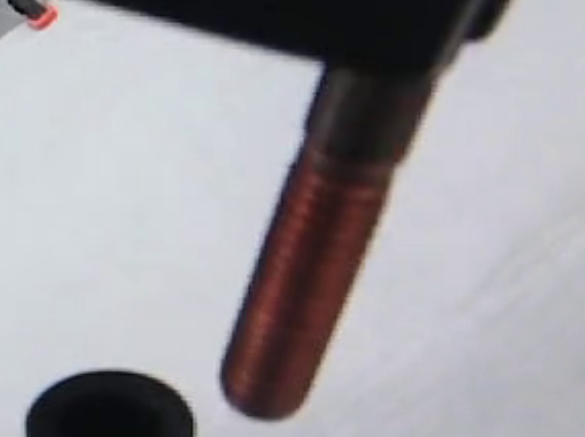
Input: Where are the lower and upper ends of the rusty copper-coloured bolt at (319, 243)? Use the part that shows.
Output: (251, 416) and (390, 63)
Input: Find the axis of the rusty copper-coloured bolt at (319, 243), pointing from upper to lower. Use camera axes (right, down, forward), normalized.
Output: [-0.29, 0.83, 0.47]
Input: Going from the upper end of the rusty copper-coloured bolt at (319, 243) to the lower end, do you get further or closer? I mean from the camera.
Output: Further.
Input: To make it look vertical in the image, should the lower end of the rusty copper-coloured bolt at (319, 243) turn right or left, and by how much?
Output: Turn it right by 22°.
